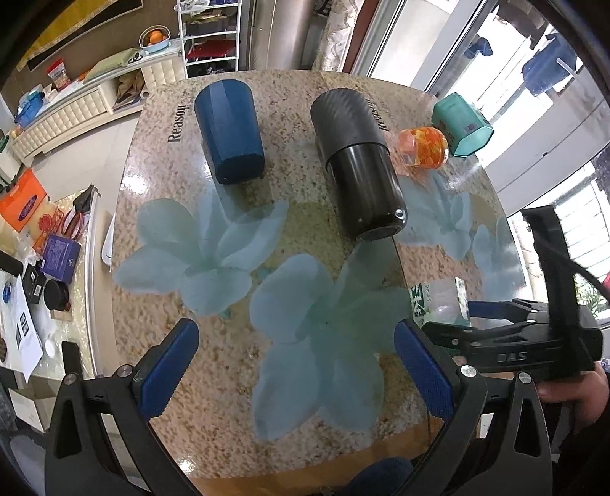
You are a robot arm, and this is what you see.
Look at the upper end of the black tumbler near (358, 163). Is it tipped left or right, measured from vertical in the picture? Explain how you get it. Ends: upper (332, 89); lower (377, 239)
Result: left
